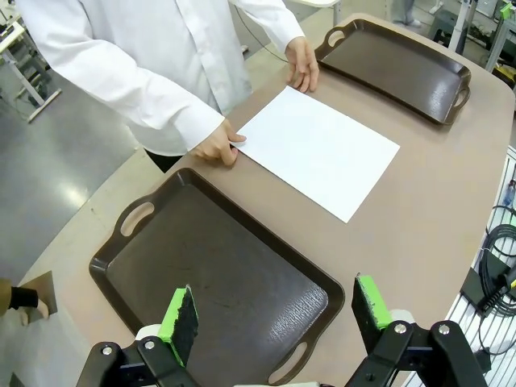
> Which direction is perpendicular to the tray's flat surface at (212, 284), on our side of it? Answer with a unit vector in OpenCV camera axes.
x=-0.12, y=-0.47, z=-0.88
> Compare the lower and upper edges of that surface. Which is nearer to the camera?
Lower.
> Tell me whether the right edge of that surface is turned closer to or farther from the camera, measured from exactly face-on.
Closer.
